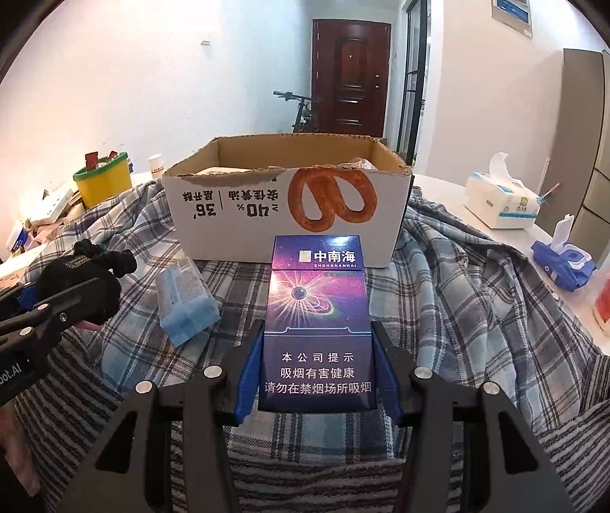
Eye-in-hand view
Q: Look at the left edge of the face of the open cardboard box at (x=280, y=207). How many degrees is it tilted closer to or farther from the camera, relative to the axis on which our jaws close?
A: farther from the camera by 3°
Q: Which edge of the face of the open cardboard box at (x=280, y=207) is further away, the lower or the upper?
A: the lower edge
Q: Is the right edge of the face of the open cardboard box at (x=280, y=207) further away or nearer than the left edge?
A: nearer
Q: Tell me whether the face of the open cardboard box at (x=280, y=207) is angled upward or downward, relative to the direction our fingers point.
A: downward
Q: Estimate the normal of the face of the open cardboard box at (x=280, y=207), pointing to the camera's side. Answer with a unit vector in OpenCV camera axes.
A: (-0.09, 0.61, -0.79)
